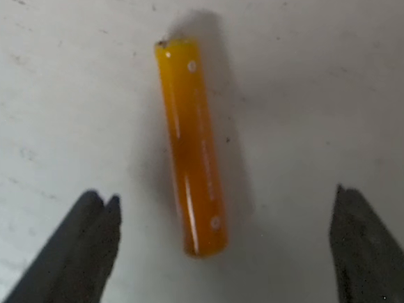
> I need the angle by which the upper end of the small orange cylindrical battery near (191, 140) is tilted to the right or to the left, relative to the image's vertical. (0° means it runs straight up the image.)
8 deg left.
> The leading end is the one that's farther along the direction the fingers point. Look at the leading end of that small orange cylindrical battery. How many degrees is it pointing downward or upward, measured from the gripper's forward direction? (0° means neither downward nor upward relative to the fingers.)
55 deg up.
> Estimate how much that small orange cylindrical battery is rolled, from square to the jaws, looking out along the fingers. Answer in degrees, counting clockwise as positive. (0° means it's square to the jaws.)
-11
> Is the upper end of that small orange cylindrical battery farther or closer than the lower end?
Closer.
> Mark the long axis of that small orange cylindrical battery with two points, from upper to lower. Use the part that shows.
(177, 38) and (207, 256)
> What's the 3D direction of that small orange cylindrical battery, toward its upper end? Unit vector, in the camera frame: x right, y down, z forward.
[-0.16, -0.96, -0.23]
